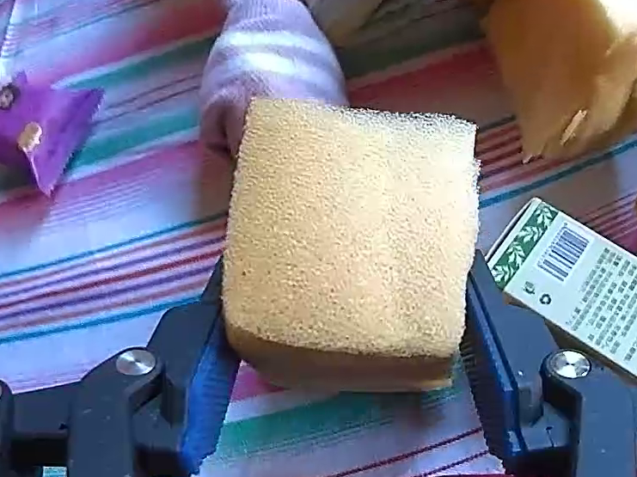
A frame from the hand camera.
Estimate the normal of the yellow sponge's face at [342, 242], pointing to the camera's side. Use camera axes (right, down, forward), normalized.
[0.00, -0.25, -0.97]

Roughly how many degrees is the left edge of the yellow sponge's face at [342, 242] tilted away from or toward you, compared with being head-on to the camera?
toward by 2 degrees

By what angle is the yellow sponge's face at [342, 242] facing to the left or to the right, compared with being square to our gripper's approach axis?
right by 4 degrees

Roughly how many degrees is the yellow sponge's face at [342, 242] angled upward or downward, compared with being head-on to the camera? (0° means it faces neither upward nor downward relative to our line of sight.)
up by 14 degrees

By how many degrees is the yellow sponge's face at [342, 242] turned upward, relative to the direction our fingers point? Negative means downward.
42

